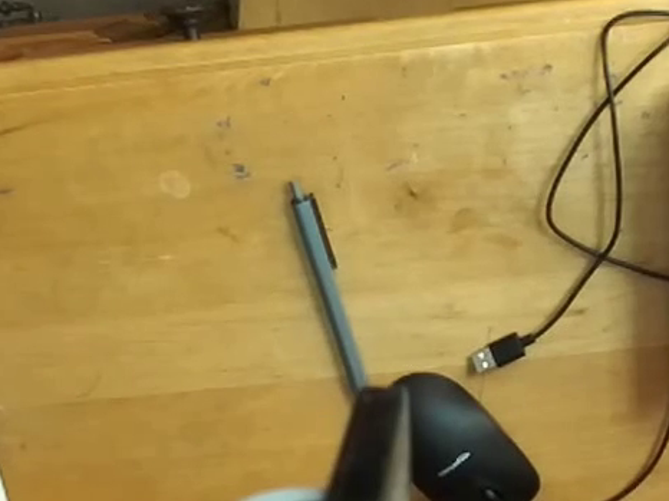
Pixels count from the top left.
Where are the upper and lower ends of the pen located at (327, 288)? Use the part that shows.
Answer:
(296, 181) and (358, 394)
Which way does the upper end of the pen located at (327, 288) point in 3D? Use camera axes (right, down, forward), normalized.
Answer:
x=-0.26, y=-0.93, z=-0.26
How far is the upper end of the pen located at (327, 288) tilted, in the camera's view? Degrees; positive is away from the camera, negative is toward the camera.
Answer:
-17
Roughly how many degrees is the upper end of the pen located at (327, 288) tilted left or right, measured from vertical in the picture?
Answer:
left by 16°
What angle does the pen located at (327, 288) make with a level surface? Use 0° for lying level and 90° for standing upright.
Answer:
1°
